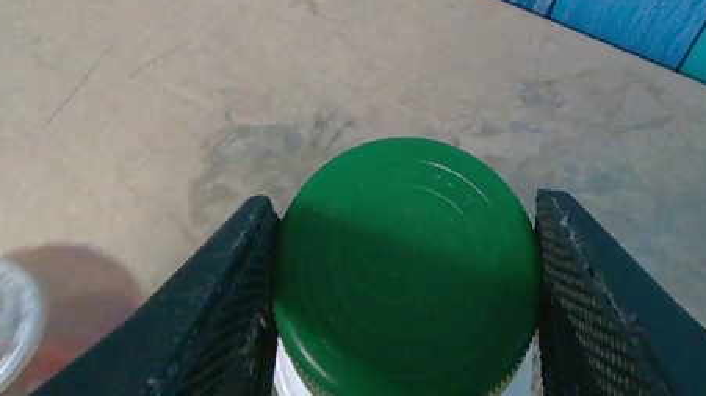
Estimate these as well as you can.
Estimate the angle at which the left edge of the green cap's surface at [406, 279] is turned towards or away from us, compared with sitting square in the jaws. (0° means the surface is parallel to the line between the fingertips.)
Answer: towards us by 2 degrees
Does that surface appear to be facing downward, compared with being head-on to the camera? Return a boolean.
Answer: false
